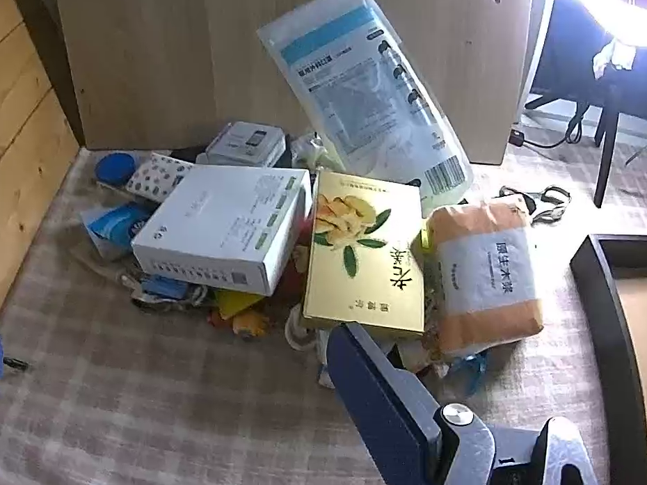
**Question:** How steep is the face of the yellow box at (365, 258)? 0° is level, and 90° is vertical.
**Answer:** 12°

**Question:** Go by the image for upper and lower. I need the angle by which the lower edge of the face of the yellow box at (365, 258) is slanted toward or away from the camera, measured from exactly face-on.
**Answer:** toward the camera by 26°

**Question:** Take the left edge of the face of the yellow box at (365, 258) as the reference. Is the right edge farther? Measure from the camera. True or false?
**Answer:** true

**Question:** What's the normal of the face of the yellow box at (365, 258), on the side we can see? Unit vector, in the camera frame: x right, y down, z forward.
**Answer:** (0.21, -0.45, -0.87)

